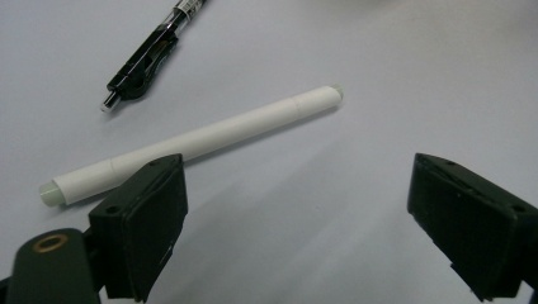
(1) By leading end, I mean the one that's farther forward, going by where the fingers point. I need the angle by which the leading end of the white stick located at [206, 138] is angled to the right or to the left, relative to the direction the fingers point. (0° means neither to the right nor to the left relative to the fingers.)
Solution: Right by 68°
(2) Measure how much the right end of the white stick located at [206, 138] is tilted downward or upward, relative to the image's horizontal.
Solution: Up by 19°
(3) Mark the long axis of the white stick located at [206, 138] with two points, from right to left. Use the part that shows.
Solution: [341, 92] and [40, 195]
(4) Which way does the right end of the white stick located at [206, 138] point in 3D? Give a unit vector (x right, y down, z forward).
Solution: [0.90, -0.34, 0.27]
